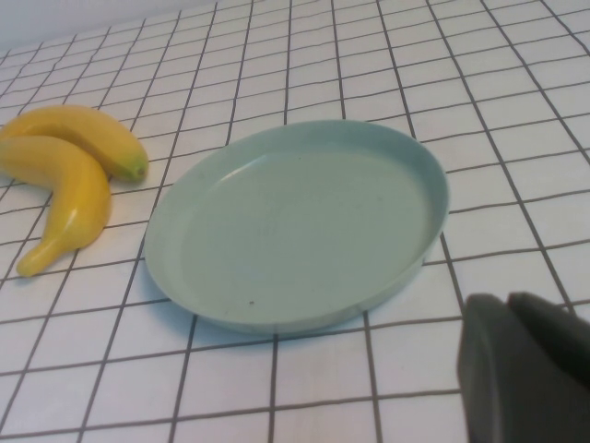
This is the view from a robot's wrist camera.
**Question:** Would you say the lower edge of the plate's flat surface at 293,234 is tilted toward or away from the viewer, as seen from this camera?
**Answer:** toward the viewer

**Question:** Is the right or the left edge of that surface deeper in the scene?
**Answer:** the left edge

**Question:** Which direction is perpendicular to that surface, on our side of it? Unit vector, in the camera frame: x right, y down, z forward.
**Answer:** (-0.20, -0.74, -0.64)

